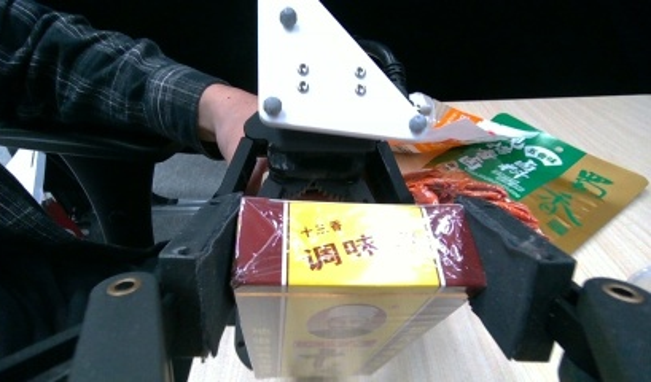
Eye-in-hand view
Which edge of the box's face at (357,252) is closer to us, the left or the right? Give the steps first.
Normal (right, down, forward): [0.14, -0.58, -0.80]
Result: Left
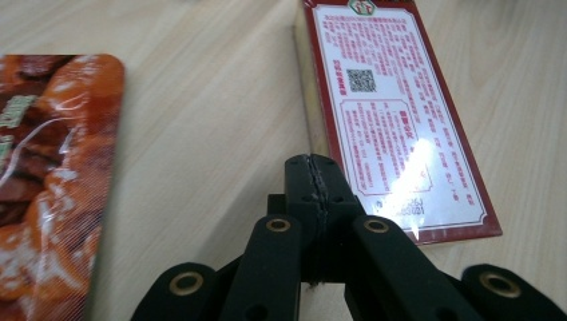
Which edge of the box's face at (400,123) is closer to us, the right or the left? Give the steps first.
Normal (right, down, forward): [0.12, -0.39, -0.91]
Result: Left
